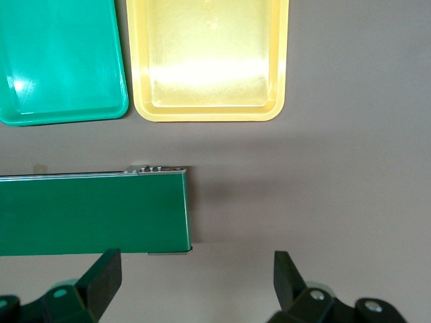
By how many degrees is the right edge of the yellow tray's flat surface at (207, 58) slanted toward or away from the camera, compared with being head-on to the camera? toward by 4 degrees
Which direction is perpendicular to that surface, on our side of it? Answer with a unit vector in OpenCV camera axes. x=-0.04, y=0.23, z=-0.97
